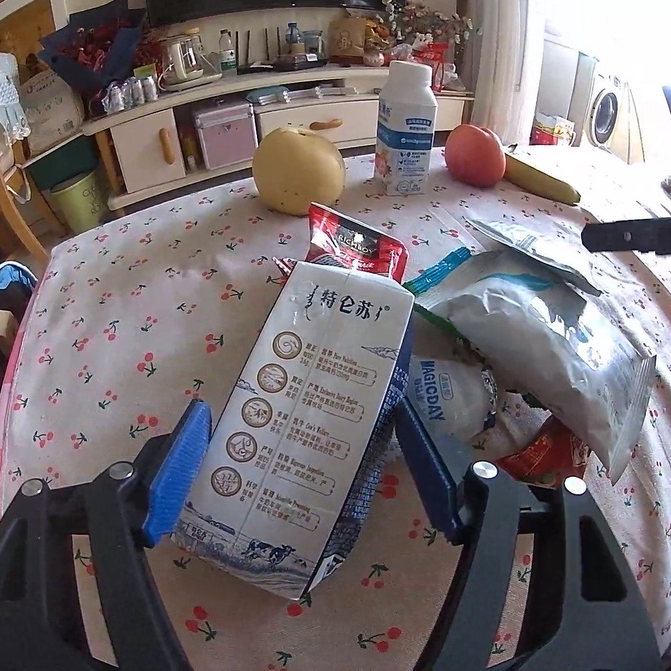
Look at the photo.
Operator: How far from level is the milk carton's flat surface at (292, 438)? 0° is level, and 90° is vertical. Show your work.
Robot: Normal (right, down, forward): x=-0.05, y=-0.40, z=-0.92
Up: x=0.02, y=-0.62, z=-0.79
Result: 15 degrees
